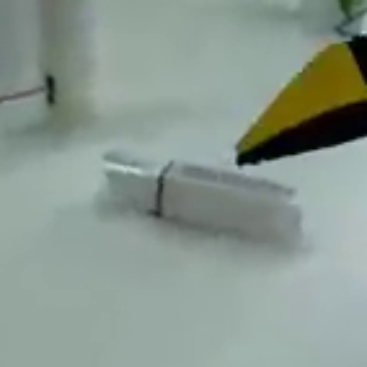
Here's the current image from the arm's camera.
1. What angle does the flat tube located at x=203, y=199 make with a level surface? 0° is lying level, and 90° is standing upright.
2°.
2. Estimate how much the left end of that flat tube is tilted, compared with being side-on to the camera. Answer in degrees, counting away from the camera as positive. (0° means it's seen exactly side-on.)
7
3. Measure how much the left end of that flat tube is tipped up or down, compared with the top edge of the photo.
11° up.
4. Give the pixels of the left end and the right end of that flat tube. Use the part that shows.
x=101, y=182 and x=304, y=221
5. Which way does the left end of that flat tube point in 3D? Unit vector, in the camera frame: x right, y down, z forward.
x=-0.98, y=-0.16, z=0.15
